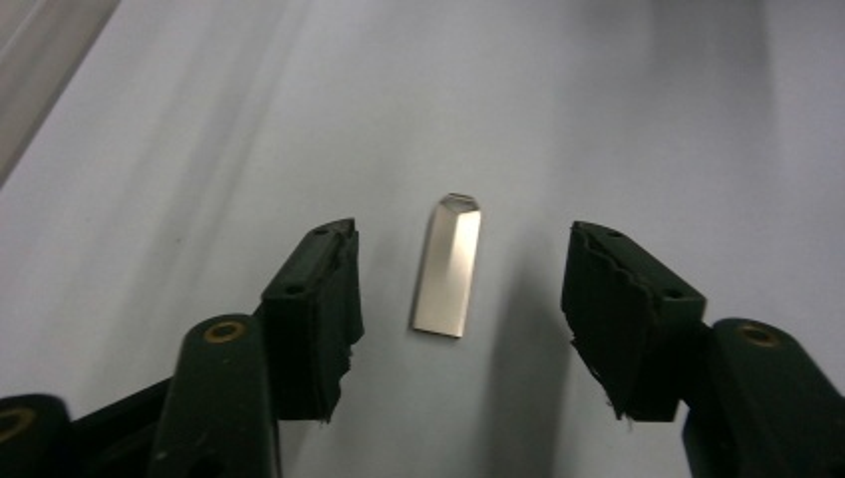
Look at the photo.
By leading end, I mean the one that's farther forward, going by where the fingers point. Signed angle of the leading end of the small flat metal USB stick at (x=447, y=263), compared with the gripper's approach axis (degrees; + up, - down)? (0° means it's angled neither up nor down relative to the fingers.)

50

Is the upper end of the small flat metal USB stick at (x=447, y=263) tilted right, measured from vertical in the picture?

Yes

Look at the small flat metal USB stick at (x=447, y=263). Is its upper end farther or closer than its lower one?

Farther

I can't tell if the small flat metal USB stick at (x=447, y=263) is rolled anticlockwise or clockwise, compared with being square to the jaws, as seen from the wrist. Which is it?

Clockwise

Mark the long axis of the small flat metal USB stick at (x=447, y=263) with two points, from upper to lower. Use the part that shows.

(x=461, y=194) and (x=433, y=334)

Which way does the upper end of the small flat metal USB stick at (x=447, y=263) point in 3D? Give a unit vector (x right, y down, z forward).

[0.20, -0.90, 0.38]

